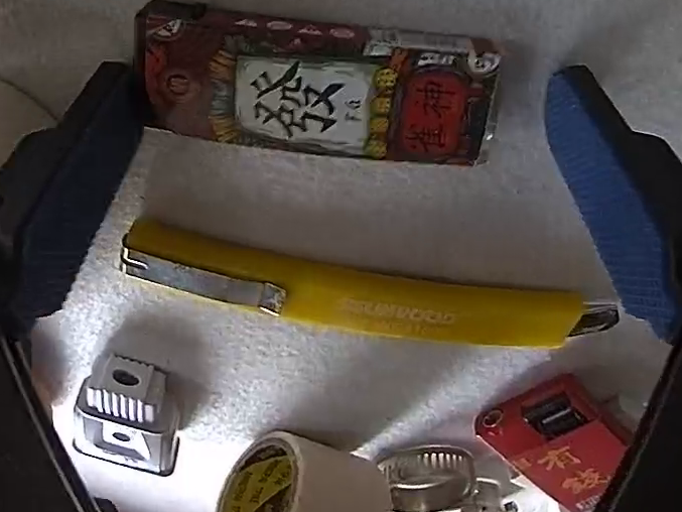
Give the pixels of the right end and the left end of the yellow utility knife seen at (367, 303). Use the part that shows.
(617, 320) and (122, 245)
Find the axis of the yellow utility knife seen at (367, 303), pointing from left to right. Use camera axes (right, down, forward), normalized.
x=0.96, y=0.19, z=0.21
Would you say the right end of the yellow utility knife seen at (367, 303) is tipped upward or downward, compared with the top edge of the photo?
downward
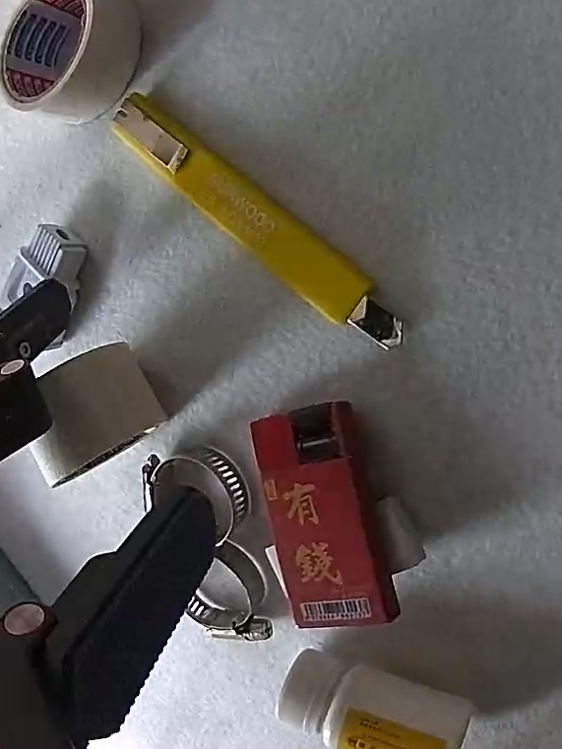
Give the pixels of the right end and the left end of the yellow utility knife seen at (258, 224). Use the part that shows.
(401, 342) and (120, 105)
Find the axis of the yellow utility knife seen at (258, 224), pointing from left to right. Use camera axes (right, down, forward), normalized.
x=0.75, y=0.64, z=-0.20
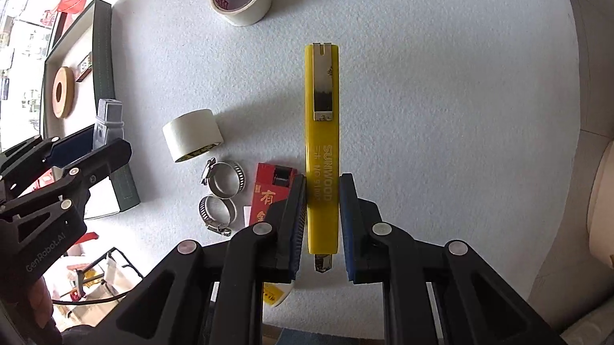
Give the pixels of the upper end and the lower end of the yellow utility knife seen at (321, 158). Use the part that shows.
(320, 43) and (324, 272)
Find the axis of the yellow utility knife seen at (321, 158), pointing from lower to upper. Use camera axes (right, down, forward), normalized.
x=-0.02, y=-0.98, z=-0.22
